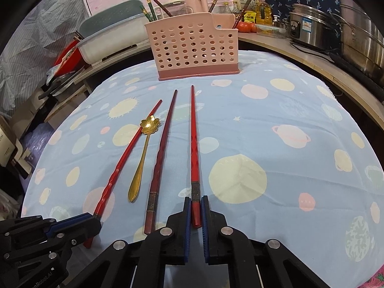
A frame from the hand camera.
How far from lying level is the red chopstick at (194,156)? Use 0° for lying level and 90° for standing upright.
1°.
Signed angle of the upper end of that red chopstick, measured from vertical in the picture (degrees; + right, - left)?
-2
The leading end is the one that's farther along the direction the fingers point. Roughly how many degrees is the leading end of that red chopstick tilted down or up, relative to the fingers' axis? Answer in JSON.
{"direction": "up", "degrees": 39}
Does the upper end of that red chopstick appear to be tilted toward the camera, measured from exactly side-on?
No.
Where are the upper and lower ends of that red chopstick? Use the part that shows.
(192,85) and (197,228)
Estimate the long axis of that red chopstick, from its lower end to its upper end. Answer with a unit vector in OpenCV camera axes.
x=-0.01, y=-0.72, z=0.70
